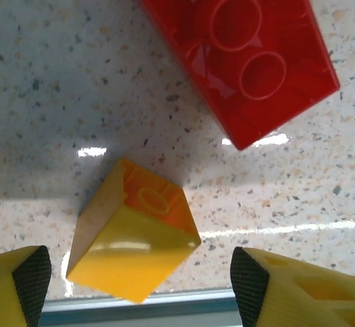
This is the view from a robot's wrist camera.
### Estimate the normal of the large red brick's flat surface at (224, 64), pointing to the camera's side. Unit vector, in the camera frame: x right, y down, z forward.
(0.19, 0.48, -0.86)

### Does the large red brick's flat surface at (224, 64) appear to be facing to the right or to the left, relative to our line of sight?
right

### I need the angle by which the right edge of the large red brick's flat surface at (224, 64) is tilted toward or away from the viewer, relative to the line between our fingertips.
away by 4°

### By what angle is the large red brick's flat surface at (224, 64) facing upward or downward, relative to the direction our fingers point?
down by 2°

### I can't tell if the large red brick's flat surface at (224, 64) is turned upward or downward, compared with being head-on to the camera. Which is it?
down

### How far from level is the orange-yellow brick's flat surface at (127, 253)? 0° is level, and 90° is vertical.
2°

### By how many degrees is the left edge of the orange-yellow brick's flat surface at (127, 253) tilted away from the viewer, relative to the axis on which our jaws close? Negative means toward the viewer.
-4

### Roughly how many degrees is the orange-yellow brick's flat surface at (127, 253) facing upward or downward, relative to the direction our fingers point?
down by 1°

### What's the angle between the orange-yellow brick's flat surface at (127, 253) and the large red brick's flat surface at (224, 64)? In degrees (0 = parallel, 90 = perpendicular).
1°

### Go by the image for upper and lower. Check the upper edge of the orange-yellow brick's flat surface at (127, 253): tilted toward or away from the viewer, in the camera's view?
toward

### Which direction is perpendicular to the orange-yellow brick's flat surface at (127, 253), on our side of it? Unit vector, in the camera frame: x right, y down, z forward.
(0.19, 0.47, -0.86)

